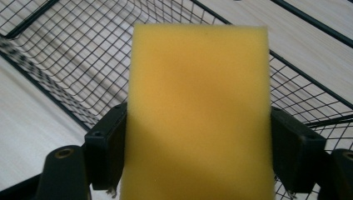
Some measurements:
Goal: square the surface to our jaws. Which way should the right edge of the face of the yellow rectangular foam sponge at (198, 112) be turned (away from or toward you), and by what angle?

0 degrees

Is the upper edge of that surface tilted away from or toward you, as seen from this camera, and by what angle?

3 degrees away from me

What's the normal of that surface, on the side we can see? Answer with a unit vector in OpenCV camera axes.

(0.00, -0.11, -0.99)

